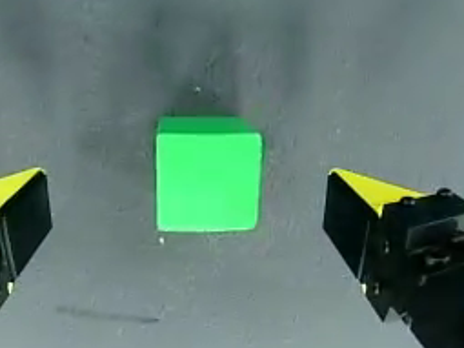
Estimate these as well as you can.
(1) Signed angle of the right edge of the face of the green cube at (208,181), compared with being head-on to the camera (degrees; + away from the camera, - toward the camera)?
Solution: 4
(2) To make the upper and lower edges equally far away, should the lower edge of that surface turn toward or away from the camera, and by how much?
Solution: turn it 19 deg toward the camera
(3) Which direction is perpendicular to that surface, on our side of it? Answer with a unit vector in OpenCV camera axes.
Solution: x=0.13, y=0.31, z=-0.94
